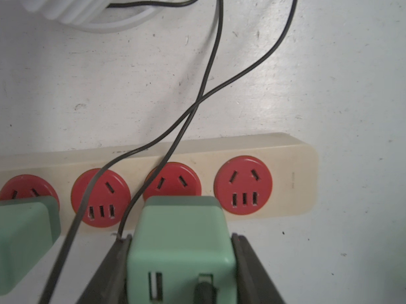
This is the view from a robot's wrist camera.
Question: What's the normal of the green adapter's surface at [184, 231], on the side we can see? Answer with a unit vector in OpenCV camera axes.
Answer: x=0.01, y=-0.97, z=-0.25

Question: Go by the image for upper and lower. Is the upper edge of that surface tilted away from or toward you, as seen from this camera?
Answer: away

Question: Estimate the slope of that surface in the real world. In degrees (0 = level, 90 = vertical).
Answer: 85°

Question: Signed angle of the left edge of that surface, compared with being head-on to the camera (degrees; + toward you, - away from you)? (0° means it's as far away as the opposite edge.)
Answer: 1

